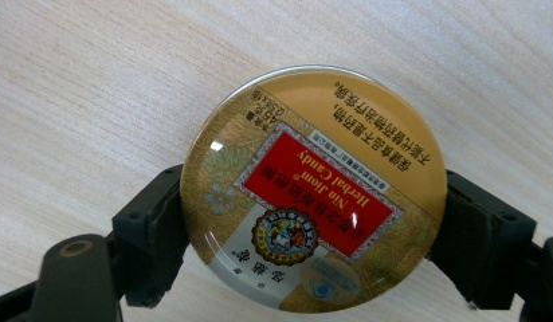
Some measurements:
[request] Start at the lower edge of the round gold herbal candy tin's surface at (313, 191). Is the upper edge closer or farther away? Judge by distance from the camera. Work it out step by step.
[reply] Normal (right, down, forward): (-0.03, 0.28, -0.96)
Result: Closer
